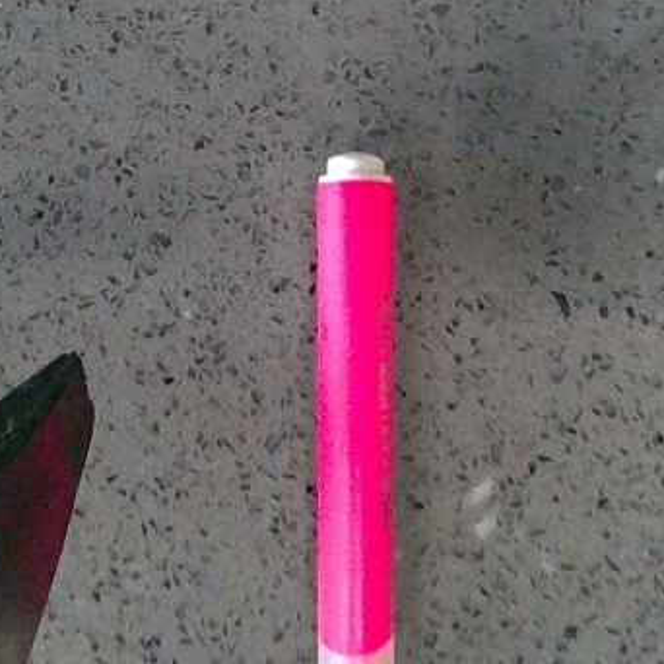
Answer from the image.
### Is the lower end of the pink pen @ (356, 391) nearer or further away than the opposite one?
Further away

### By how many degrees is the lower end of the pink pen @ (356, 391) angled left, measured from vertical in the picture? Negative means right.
-1

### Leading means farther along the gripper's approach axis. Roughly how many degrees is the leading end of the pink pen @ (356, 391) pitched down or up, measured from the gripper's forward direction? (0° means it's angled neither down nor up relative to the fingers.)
Up by 57°

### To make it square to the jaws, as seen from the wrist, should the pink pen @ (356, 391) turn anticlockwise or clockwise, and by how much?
Turn it clockwise by 2°

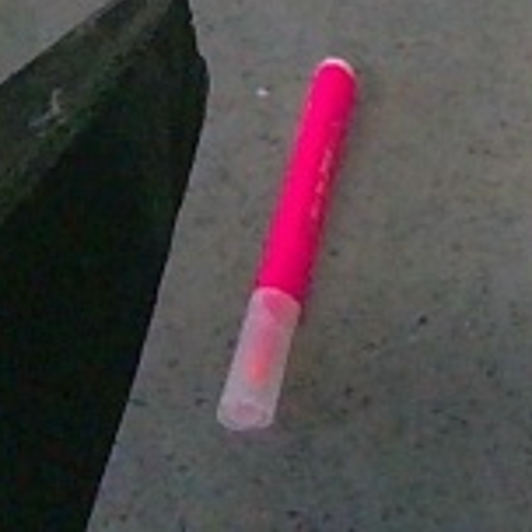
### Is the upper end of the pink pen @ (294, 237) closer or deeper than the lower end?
Deeper

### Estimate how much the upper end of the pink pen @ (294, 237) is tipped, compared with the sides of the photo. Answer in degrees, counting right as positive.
15

